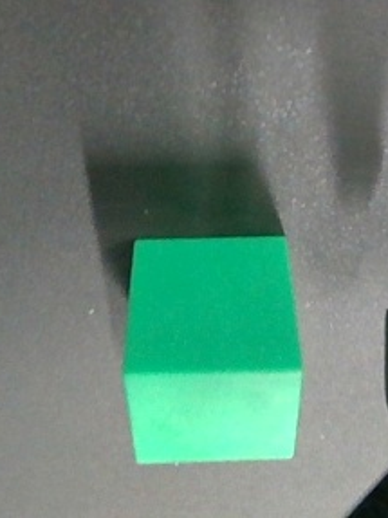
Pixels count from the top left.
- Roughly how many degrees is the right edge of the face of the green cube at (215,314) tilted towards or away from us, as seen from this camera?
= 2 degrees towards us.
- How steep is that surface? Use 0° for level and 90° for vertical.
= 87 degrees.
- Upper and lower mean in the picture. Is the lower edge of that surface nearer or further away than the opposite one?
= Nearer.
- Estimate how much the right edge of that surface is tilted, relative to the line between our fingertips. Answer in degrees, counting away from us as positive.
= 0
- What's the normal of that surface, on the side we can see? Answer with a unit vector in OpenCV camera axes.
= [-0.05, -0.61, -0.79]
